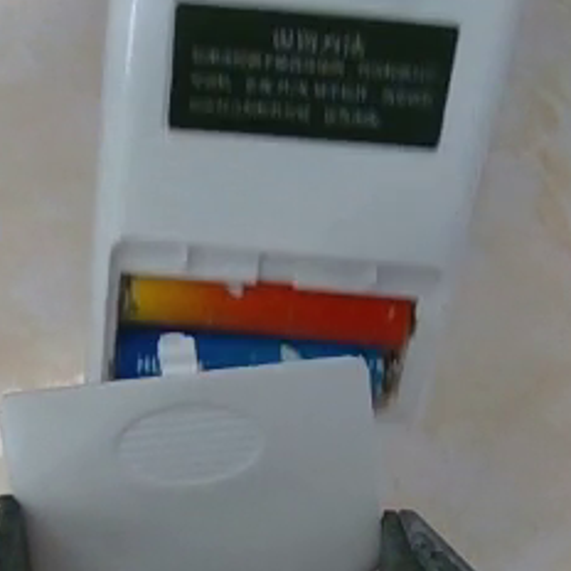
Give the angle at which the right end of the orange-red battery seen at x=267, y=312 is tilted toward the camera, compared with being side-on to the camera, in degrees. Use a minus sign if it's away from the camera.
-5

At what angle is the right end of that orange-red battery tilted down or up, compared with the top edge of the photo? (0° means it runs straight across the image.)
5° down

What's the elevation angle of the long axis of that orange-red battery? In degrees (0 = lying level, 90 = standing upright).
5°

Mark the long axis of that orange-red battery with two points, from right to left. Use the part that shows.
x=412, y=323 and x=122, y=300

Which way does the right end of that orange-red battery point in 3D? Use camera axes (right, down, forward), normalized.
(0.99, 0.08, 0.11)

